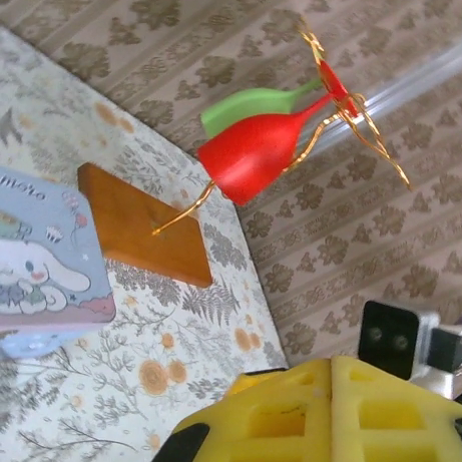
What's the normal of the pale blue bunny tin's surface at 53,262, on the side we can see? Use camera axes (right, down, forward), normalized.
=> x=0.80, y=-0.45, z=-0.39
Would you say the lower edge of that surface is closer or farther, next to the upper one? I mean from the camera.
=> Closer.
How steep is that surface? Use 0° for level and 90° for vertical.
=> 1°.
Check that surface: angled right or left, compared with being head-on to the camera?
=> Right.
